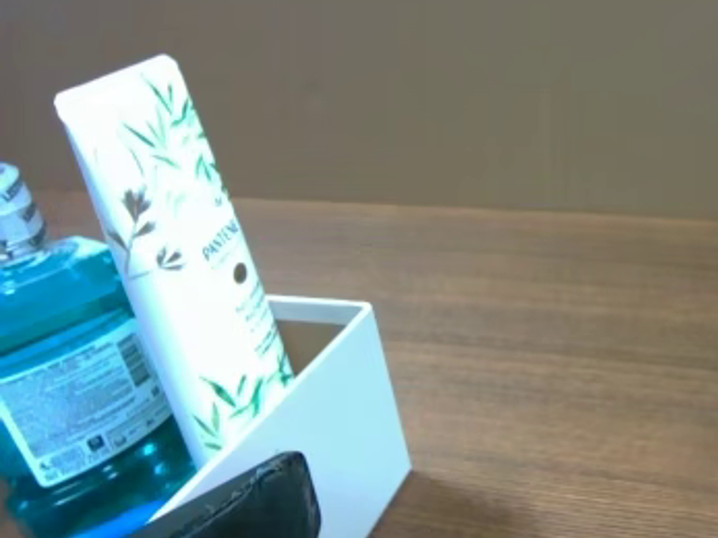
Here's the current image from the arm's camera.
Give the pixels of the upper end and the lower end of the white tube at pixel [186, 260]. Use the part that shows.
[115, 61] and [251, 444]
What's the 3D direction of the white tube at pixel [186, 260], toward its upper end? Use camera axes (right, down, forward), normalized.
(-0.20, -0.89, -0.41)
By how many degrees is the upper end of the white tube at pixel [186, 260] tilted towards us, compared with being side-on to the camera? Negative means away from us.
22
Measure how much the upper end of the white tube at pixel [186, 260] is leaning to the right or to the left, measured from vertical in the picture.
left by 19 degrees
